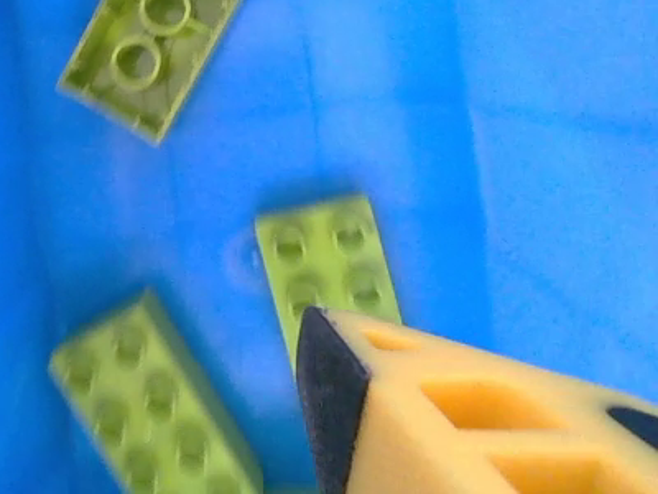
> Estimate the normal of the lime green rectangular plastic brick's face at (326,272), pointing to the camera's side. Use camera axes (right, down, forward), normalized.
x=0.06, y=0.23, z=-0.97
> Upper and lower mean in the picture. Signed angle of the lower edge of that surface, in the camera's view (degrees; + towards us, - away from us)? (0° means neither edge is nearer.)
-15
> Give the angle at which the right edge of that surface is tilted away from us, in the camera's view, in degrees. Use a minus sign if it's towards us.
3
